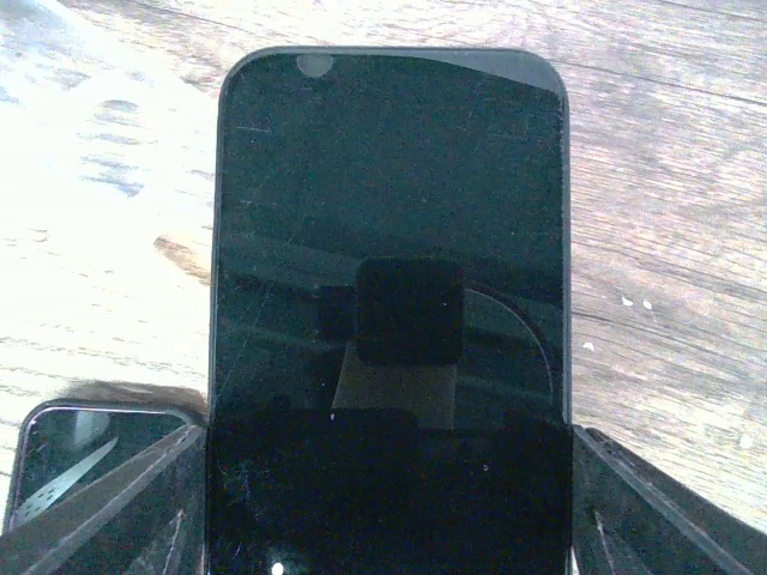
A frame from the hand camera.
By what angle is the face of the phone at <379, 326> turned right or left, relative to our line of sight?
Left by 1°.
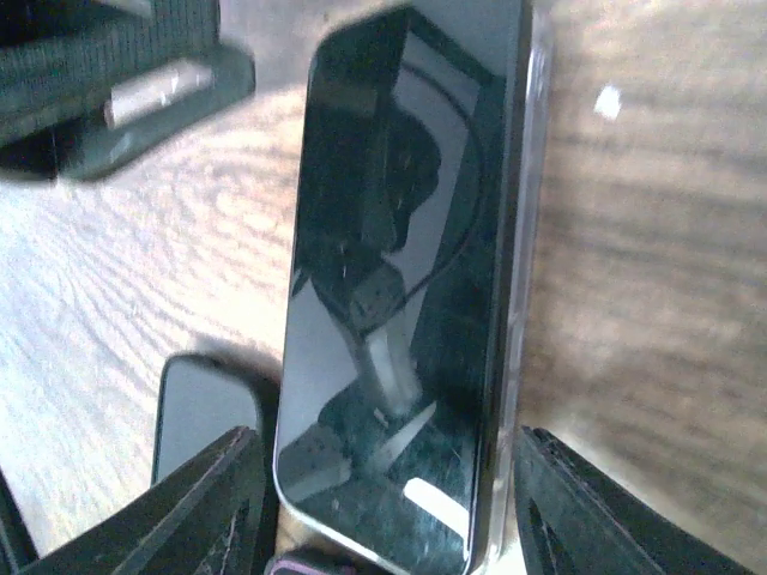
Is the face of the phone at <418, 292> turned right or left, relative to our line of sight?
Left.
